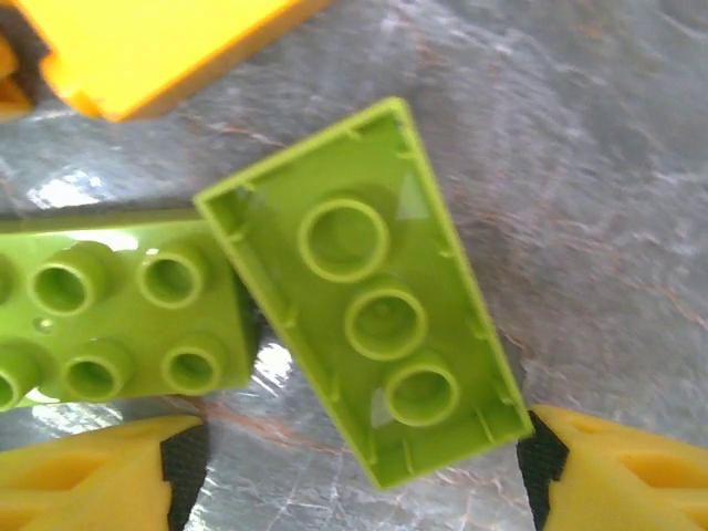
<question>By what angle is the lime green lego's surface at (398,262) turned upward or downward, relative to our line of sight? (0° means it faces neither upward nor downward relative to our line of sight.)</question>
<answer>Down by 23 degrees</answer>
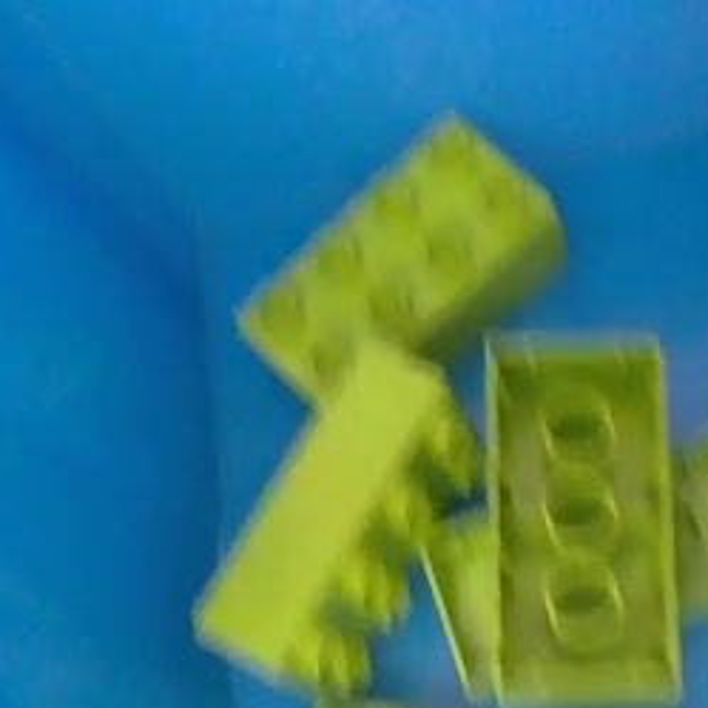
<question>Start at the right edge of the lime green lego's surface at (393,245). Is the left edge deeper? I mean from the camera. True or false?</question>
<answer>True</answer>
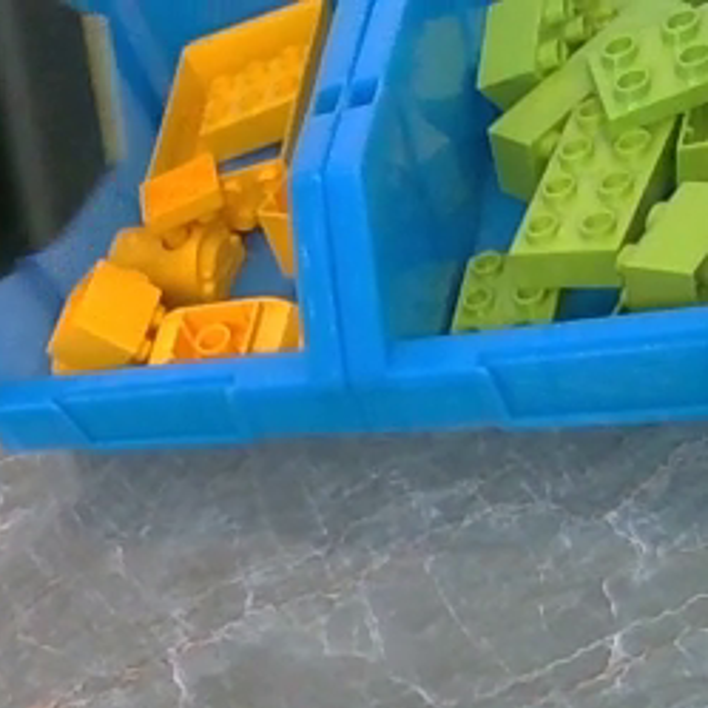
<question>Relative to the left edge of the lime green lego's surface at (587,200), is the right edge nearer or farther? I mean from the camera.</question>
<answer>Nearer</answer>
